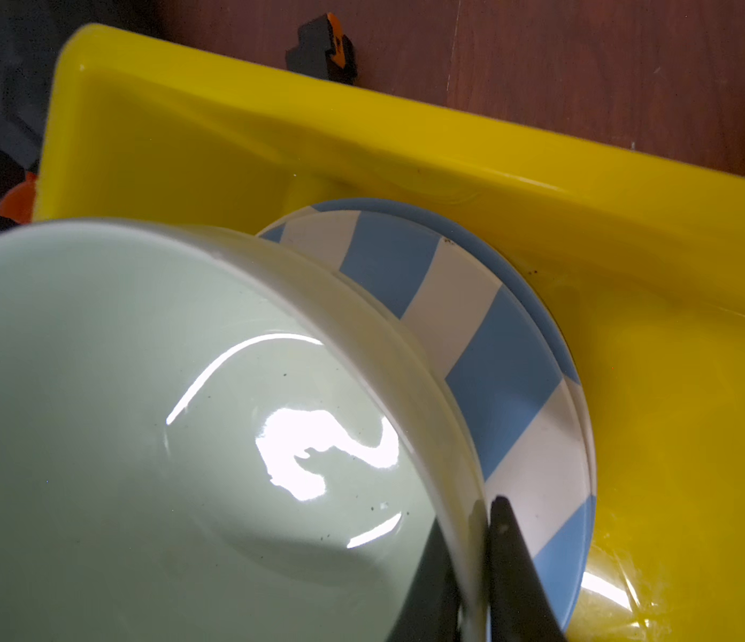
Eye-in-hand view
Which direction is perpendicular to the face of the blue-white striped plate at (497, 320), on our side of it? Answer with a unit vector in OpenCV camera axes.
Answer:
x=-0.52, y=0.04, z=-0.85
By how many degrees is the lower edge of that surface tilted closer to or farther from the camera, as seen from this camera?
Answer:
farther by 2°
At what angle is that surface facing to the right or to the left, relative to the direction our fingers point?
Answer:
left by 18°
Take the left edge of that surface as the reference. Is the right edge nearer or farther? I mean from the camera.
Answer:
nearer
